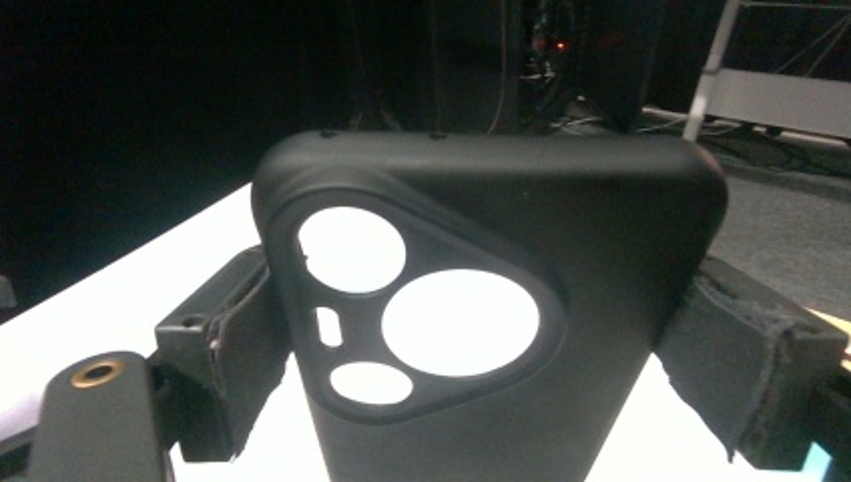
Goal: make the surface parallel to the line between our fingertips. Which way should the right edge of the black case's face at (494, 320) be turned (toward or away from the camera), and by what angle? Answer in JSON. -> {"turn": "away", "degrees": 1}
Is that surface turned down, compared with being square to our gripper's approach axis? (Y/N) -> Y
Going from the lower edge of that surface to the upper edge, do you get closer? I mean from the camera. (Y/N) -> Y
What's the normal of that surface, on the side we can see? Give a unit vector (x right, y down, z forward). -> (-0.01, 0.48, -0.88)
